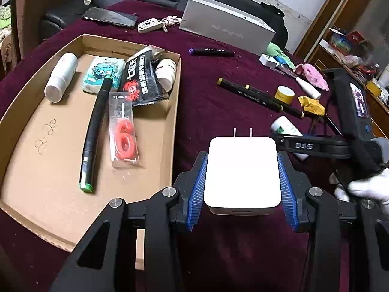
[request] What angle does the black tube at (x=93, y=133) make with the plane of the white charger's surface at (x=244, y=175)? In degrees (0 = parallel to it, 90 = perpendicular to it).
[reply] 11 deg.
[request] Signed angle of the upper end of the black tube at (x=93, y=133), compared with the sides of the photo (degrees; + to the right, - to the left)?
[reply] 10
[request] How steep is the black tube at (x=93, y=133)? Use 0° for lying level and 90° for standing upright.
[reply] 7 deg.
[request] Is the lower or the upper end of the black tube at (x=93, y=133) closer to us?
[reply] The lower end.
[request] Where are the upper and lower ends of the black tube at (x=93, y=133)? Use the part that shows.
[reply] (x=108, y=76) and (x=88, y=193)
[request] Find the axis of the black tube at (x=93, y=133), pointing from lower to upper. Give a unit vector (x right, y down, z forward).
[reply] x=-0.12, y=-0.88, z=0.46
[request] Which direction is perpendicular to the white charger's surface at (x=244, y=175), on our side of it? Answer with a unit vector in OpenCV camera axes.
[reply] x=-0.22, y=-0.59, z=-0.77
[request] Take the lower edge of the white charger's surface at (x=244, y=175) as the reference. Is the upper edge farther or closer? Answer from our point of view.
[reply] Farther.
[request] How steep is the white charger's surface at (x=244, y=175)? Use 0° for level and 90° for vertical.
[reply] 28 deg.
